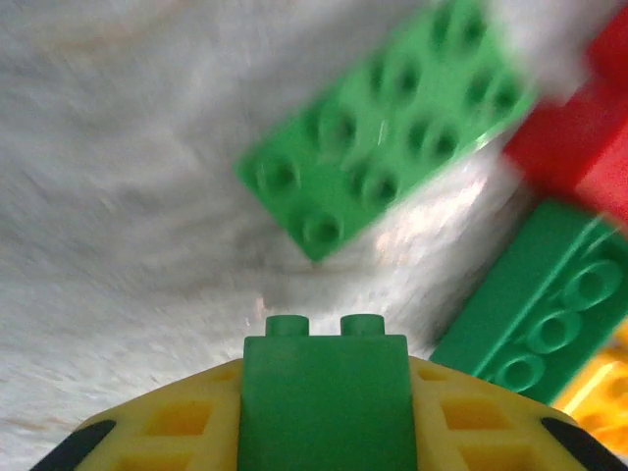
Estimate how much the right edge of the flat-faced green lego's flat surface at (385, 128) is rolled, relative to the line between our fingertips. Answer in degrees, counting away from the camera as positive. 7
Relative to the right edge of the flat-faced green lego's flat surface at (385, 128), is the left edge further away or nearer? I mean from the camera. Nearer.
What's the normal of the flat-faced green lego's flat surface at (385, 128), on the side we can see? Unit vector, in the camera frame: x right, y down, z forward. [0.10, 0.34, -0.93]
